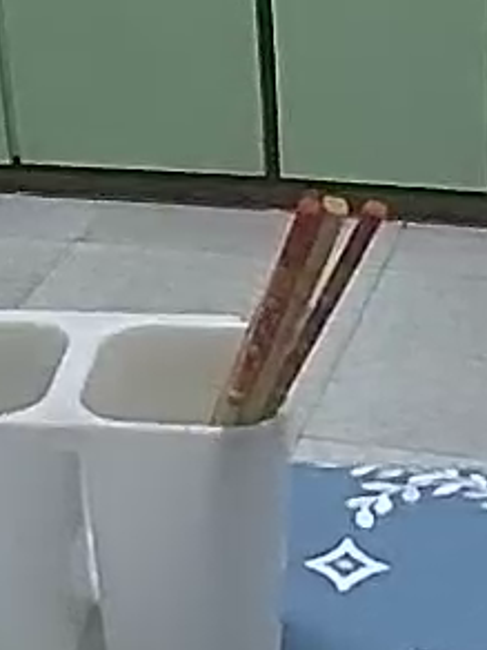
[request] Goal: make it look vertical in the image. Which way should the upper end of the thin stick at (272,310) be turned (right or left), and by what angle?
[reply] turn it left by 24 deg
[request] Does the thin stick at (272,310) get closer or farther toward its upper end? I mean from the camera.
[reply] closer
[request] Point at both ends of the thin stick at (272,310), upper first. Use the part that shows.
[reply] (322,193) and (220,426)
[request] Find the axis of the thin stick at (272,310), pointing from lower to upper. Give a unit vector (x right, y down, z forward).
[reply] (0.26, -0.62, -0.74)
